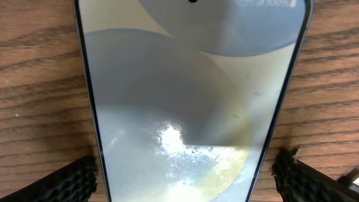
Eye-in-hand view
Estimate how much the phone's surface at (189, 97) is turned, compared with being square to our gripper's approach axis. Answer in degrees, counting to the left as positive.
-1
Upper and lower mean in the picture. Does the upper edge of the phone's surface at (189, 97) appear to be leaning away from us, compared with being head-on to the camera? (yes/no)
no
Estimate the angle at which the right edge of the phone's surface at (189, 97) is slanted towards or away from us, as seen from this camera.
3° away
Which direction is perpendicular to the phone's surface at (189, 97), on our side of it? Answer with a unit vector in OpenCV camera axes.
[0.00, 0.43, -0.90]
